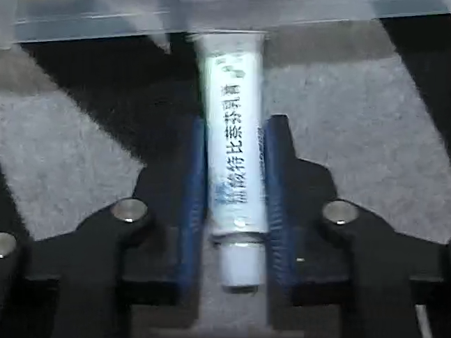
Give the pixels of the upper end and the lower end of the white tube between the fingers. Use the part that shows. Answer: [225, 32] and [245, 289]
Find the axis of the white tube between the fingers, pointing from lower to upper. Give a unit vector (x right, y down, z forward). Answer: [-0.06, -0.97, 0.23]
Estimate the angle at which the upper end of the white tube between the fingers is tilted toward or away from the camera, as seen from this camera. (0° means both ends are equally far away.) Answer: Away from the camera by 15°.
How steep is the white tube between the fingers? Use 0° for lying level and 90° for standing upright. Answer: 4°.
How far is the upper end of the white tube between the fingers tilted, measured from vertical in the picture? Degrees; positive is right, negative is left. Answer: -4
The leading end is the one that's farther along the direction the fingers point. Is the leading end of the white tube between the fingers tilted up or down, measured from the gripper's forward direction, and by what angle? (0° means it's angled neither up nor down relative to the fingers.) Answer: Up by 42°.
